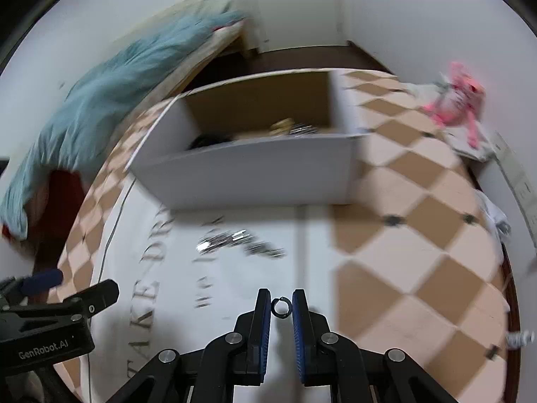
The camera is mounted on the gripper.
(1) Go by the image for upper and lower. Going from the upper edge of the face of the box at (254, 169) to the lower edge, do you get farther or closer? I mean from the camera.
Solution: farther
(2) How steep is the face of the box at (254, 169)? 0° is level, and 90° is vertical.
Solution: 89 degrees
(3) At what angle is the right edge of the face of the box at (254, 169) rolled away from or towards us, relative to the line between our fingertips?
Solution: 3 degrees towards
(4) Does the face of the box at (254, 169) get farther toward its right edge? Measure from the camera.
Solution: no
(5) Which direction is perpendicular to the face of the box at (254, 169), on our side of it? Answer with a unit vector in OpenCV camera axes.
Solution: [-0.09, 0.82, -0.56]
